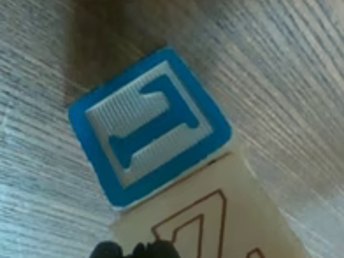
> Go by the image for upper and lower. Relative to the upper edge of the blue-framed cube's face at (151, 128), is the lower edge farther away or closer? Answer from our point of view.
Closer.
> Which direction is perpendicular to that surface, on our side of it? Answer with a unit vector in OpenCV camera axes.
(-0.31, -0.47, -0.83)
